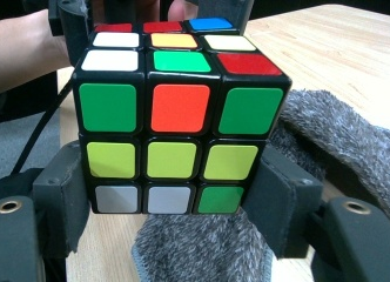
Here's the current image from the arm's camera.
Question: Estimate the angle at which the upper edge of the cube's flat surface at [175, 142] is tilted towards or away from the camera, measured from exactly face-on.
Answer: 37 degrees towards.

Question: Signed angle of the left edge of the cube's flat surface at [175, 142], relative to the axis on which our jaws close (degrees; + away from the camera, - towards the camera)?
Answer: 0

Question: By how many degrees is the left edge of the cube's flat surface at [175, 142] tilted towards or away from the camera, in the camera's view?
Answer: 7 degrees towards.

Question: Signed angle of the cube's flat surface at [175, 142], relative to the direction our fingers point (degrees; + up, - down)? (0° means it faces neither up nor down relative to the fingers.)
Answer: -18

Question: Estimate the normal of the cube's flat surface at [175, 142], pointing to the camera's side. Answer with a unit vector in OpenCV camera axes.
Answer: [0.16, 0.59, -0.79]

